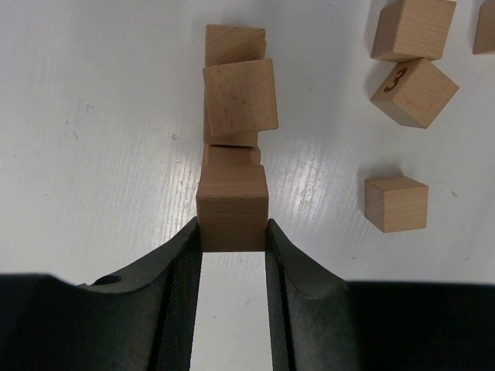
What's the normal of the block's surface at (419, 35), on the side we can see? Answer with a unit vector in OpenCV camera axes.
[0.03, 0.27, -0.96]
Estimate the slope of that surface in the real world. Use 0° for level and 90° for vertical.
1°.
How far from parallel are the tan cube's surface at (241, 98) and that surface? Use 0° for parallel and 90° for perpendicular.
1°.
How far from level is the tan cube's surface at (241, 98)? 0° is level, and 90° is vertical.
1°.
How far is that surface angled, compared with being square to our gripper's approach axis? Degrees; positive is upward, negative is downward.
36
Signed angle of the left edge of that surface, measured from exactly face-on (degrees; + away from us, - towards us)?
0
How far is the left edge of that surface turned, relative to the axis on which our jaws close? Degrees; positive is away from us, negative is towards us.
-2
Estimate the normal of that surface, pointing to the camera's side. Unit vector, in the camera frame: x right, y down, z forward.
[0.02, 0.25, -0.97]
